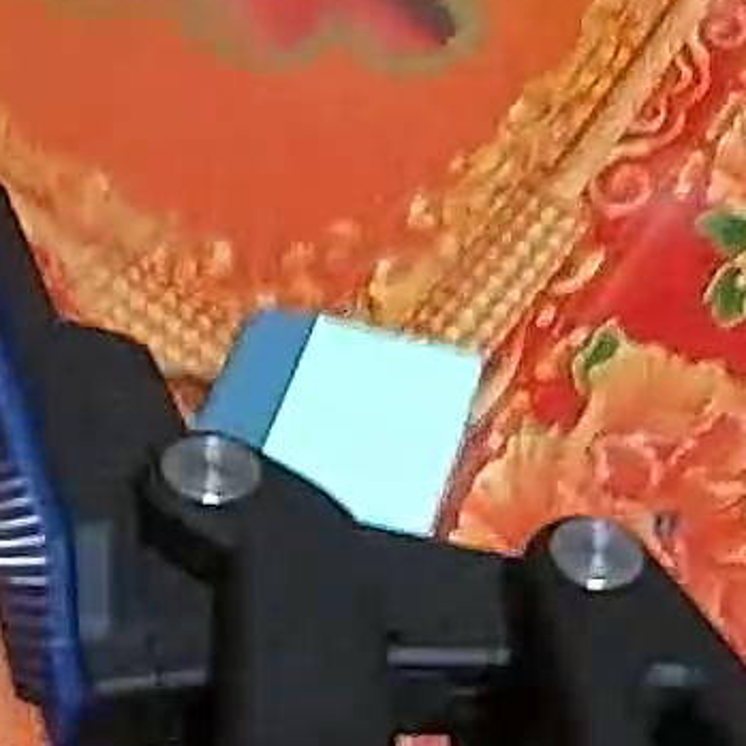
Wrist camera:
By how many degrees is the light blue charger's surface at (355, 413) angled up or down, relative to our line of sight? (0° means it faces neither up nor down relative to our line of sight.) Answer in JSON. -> {"direction": "up", "degrees": 35}
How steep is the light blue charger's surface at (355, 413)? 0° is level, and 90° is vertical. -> 4°
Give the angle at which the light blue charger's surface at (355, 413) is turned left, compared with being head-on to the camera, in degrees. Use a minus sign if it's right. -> -5
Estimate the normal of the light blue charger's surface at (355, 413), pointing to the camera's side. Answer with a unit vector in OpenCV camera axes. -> x=0.08, y=-0.59, z=-0.80
